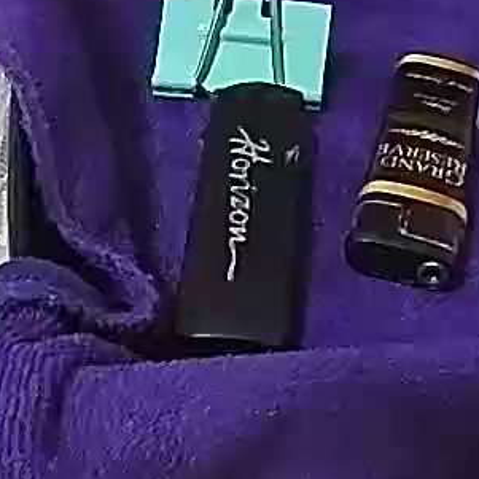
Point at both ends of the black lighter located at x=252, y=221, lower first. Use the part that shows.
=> x=236, y=360 and x=269, y=83
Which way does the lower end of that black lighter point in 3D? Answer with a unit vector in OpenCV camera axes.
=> [-0.08, 0.69, -0.72]
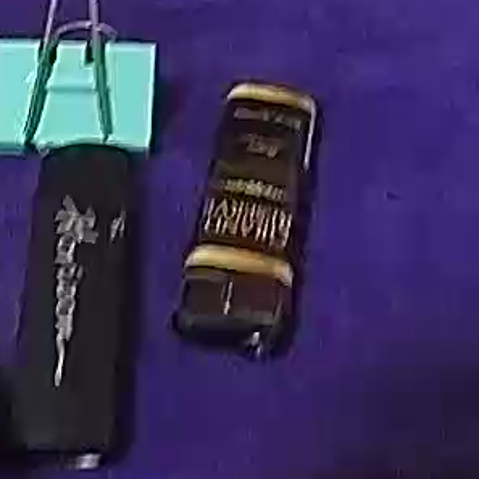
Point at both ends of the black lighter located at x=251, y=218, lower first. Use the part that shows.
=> x=226, y=350 and x=276, y=86
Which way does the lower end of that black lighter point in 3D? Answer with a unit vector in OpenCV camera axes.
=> [-0.14, 0.74, -0.66]
